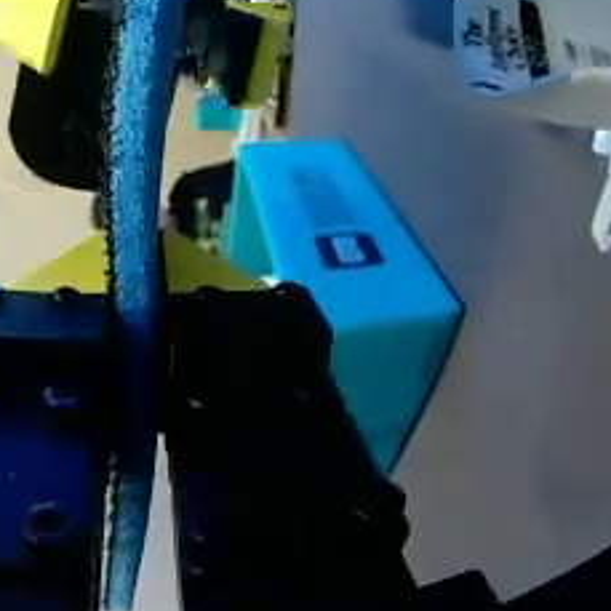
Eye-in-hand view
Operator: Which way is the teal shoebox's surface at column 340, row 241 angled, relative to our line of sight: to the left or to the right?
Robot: right
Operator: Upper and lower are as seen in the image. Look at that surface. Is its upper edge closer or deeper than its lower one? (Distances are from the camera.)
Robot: deeper
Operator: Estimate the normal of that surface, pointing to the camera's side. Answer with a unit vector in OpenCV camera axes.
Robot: (0.13, -0.77, -0.62)
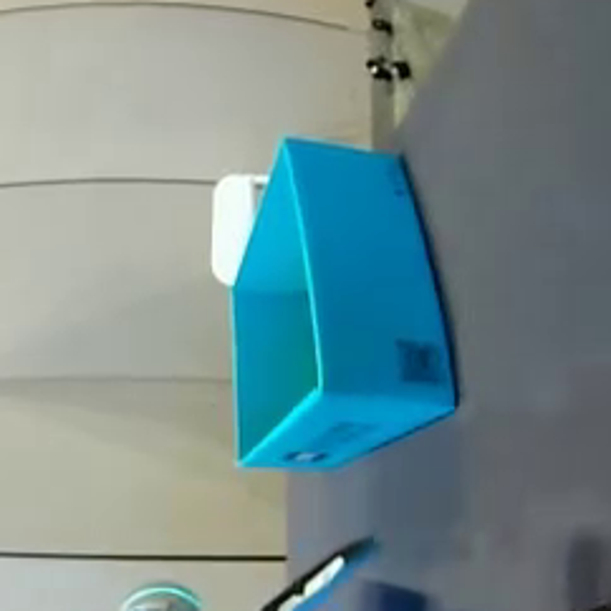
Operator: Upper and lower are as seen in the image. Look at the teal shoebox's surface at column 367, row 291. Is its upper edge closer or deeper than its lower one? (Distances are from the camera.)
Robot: deeper
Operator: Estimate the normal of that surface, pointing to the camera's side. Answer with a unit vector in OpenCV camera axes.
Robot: (0.32, -0.45, -0.83)
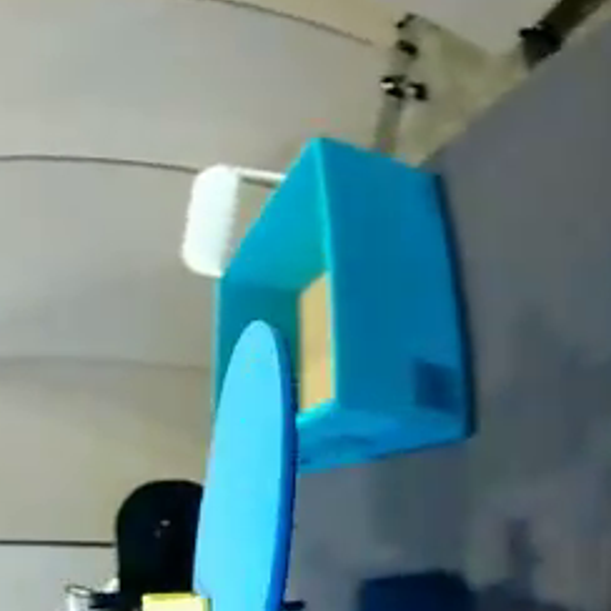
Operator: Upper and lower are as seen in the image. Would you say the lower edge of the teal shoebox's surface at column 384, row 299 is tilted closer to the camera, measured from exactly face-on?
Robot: yes
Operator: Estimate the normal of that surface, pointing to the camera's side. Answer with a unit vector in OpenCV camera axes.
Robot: (0.44, -0.40, -0.81)
